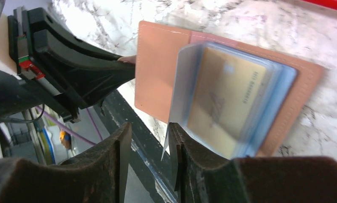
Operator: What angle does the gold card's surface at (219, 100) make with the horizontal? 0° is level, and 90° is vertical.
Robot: 7°
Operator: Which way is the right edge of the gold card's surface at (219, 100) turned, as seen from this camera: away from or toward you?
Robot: toward
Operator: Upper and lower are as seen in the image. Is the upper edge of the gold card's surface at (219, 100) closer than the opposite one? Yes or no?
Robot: yes
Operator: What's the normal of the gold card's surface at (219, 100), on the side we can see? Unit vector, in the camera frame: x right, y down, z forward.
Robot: (-0.65, 0.29, -0.70)
